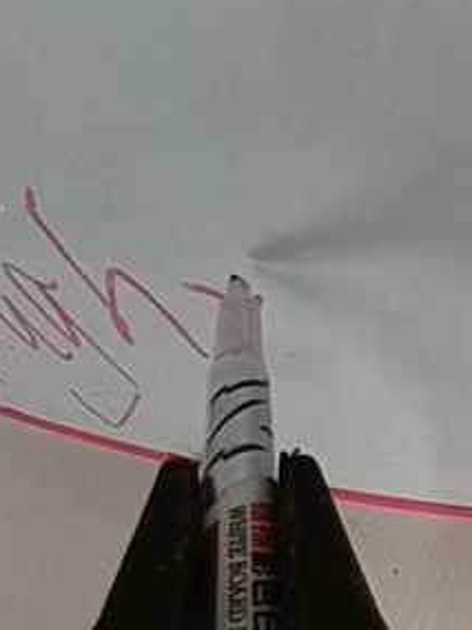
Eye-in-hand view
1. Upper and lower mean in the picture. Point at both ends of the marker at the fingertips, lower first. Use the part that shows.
(241, 629) and (238, 276)
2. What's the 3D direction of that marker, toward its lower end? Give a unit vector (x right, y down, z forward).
x=0.00, y=0.45, z=-0.89
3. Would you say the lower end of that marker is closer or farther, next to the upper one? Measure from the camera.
closer
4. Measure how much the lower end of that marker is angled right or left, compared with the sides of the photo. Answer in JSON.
{"direction": "none", "degrees": 0}
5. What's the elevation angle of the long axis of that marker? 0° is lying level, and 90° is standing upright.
39 degrees
